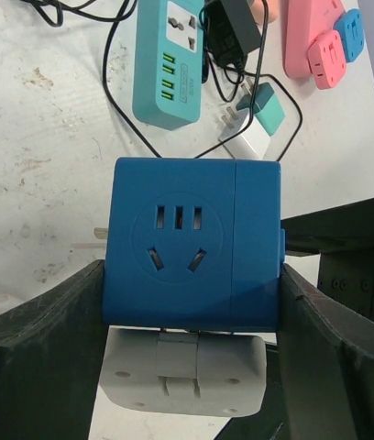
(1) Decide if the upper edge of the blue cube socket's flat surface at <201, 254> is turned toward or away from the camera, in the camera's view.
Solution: away from the camera
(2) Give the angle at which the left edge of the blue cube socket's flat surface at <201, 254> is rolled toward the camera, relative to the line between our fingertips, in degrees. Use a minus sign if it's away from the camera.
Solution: -3
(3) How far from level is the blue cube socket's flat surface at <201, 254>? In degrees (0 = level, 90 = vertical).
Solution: 50 deg
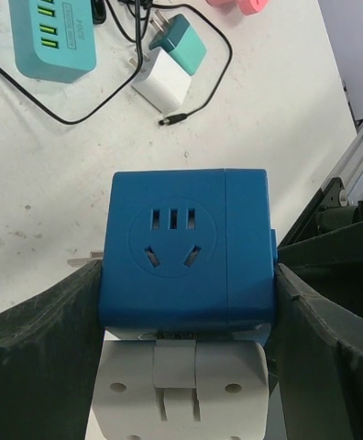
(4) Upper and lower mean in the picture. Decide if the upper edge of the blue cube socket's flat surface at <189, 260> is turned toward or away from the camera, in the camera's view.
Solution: away from the camera
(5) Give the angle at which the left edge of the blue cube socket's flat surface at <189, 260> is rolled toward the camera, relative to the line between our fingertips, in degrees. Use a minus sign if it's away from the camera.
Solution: -3
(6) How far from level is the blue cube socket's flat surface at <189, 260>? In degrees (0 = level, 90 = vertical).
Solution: 53 deg
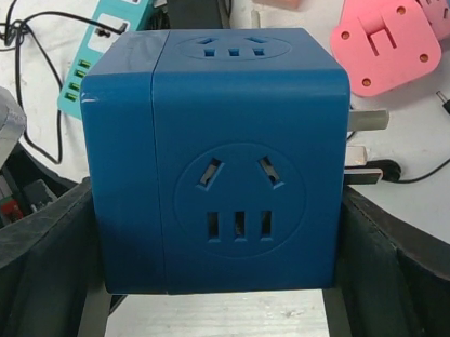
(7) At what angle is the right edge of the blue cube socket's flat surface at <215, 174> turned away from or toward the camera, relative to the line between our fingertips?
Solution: 2 deg away from the camera
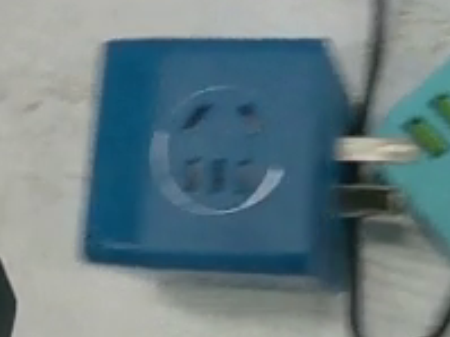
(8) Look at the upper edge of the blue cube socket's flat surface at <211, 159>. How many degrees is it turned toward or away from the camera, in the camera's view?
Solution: 12 deg away from the camera
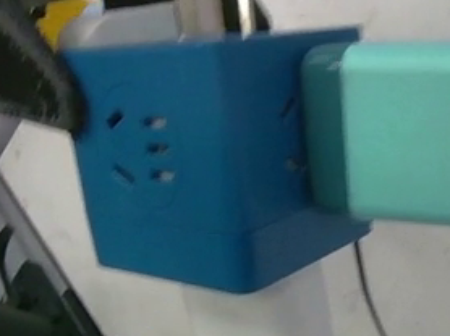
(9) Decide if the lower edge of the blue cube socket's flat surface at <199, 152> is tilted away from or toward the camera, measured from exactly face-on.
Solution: away from the camera
